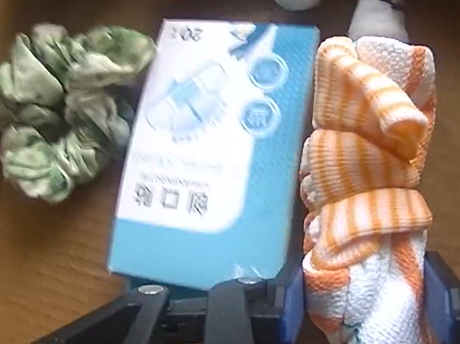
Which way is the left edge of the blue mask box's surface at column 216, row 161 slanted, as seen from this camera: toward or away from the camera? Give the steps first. Normal (right, down, forward): (-0.26, -0.23, -0.94)
Result: Away.
